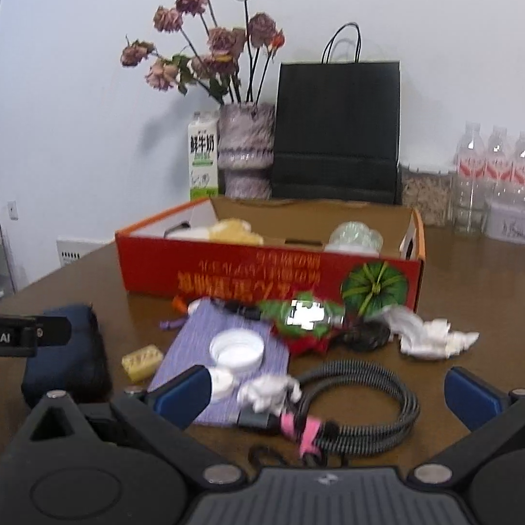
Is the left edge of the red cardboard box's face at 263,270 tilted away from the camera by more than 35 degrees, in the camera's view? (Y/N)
N
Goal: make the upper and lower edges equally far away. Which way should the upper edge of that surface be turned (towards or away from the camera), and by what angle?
Turn it away from the camera by 25 degrees.
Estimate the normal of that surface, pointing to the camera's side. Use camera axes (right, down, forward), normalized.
x=-0.36, y=0.38, z=-0.85
